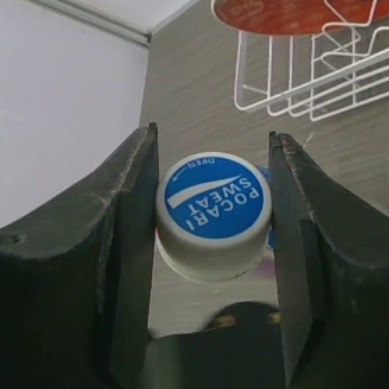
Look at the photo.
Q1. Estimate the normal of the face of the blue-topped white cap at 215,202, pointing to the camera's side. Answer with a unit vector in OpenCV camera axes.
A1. (0.05, -0.59, -0.81)

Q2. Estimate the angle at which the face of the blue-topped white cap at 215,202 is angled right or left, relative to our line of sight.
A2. 5° right

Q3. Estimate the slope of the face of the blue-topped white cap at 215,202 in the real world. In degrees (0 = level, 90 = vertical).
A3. 60°

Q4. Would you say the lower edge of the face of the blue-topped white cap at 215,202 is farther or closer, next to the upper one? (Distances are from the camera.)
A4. closer

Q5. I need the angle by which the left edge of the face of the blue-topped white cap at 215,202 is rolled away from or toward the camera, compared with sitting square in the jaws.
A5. 5° toward the camera

